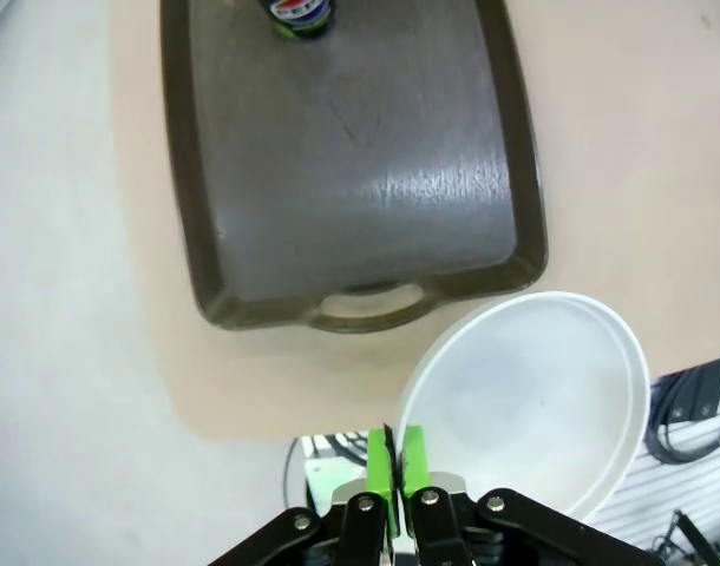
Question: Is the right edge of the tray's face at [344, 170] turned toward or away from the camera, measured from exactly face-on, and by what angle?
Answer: Toward by 8 degrees.

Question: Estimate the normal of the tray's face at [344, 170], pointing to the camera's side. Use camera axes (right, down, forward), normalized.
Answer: [-0.10, 0.21, -0.97]

